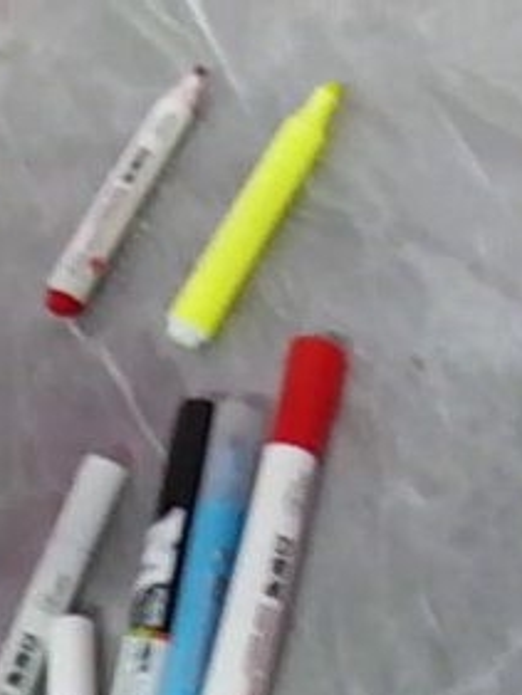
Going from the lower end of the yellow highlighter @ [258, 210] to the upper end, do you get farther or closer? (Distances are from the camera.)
Farther.
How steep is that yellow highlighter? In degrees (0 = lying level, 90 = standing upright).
1°.
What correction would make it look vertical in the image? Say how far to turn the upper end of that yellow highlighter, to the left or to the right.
Turn it to the left by 30°.
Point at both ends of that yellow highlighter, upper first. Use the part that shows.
[334, 81] and [181, 343]
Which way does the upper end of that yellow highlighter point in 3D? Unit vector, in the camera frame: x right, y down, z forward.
(0.46, -0.85, 0.26)
